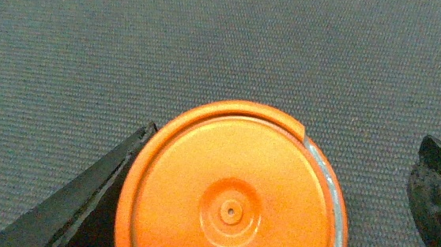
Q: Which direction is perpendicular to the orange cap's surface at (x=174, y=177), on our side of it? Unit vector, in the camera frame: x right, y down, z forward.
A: [-0.17, -0.15, -0.97]
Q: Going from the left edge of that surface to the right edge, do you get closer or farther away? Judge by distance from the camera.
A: closer
